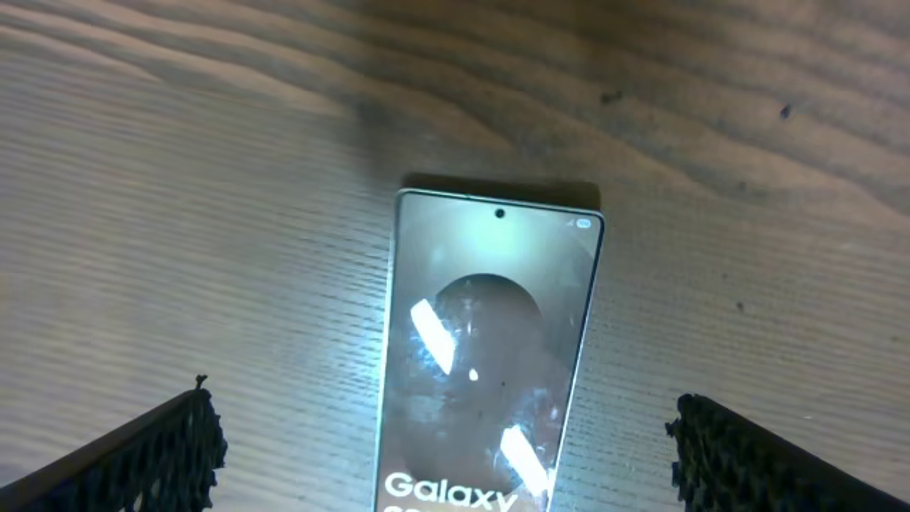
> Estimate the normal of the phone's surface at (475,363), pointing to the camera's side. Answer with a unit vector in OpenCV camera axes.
x=-0.06, y=0.25, z=-0.97
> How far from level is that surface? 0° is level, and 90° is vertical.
1 degree
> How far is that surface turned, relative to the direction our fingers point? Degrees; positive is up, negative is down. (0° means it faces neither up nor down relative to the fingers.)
12
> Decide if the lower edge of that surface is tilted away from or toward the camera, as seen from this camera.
Away from the camera
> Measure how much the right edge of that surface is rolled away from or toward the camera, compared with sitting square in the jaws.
Toward the camera by 3 degrees
